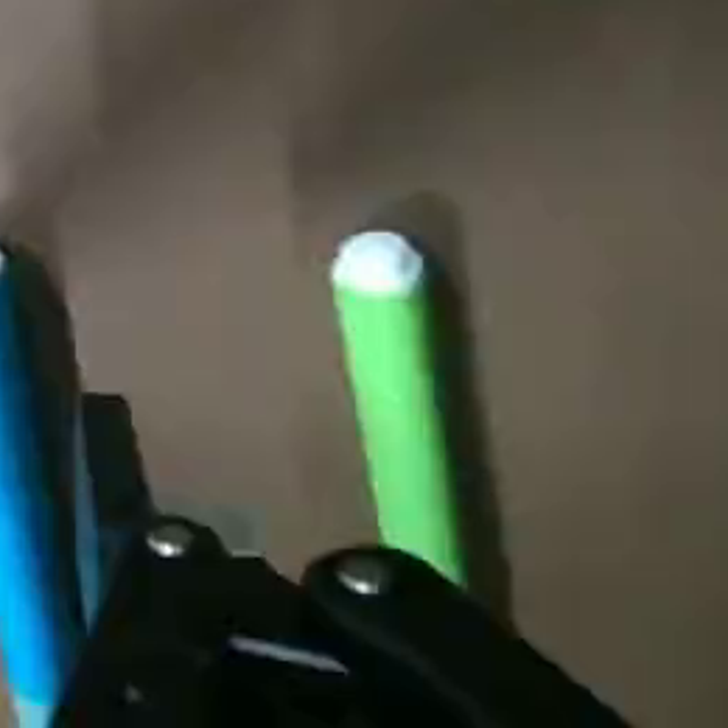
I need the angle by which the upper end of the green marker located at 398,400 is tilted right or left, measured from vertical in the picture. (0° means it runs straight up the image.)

9 degrees left

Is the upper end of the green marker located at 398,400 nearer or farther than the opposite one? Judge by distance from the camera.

nearer

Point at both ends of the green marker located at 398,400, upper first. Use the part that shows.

372,232 and 426,584

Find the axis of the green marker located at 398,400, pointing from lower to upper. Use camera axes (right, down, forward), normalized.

x=-0.10, y=-0.80, z=-0.59

